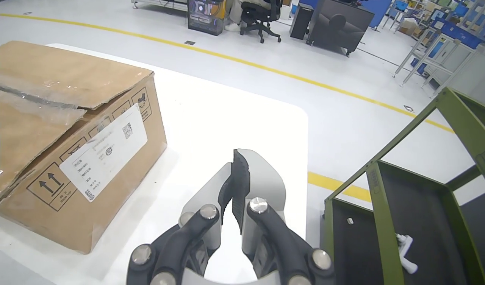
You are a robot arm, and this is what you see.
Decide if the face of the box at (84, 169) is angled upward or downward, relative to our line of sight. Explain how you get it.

Normal (right, down, forward): (0.95, 0.30, -0.08)
Result: Downward

